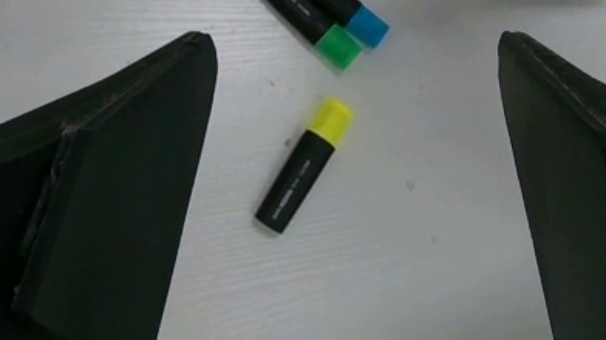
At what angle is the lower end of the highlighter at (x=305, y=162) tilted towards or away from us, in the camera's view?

towards by 14 degrees

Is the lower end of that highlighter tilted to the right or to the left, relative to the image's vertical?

left

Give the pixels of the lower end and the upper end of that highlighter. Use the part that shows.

(x=266, y=226) and (x=342, y=103)

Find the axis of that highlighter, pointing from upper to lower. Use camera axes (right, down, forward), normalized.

x=-0.52, y=0.83, z=-0.22

